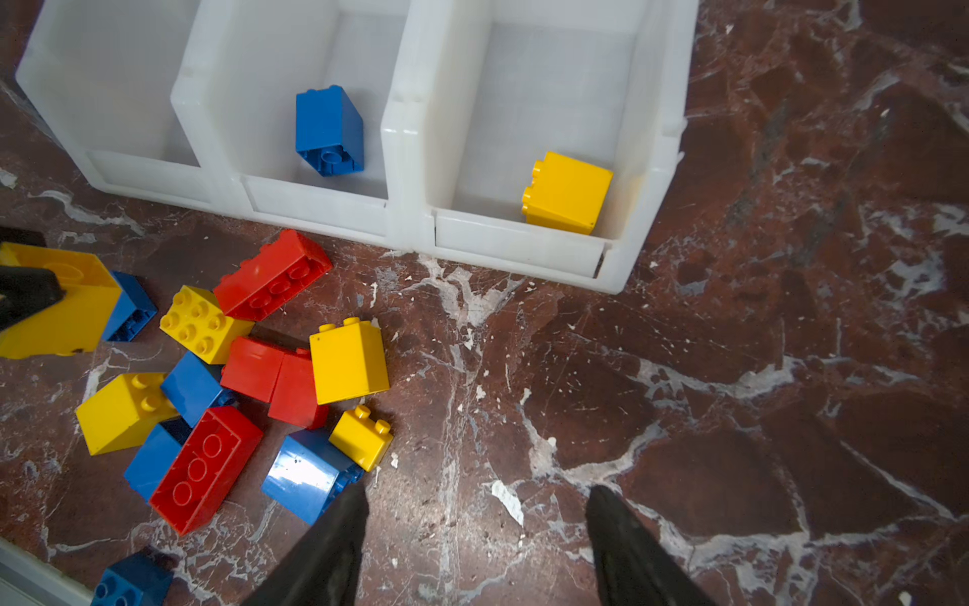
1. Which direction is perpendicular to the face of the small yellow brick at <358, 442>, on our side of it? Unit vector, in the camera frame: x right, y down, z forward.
(-0.11, -0.15, -0.98)
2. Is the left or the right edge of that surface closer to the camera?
The right edge.
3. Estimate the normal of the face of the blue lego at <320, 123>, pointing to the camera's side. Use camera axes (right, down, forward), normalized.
(-0.09, -0.15, -0.98)
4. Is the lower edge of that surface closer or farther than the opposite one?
Closer.
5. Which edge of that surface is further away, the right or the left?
The left edge.
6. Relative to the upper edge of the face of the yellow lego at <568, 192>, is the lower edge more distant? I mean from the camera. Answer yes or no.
No.
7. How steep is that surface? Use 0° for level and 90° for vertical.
1°.
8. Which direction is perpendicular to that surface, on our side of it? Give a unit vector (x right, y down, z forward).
(-0.11, -0.13, -0.99)
